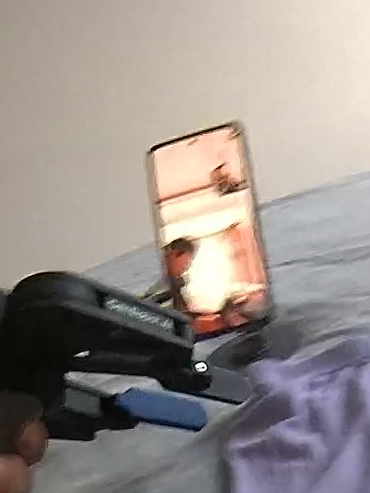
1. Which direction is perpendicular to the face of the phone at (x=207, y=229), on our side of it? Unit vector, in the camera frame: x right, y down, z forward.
[-0.29, -0.16, -0.94]
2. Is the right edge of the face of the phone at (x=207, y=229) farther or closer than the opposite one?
Closer.
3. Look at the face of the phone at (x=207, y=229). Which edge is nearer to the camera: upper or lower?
Lower.
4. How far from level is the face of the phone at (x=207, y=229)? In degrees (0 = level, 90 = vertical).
67°.
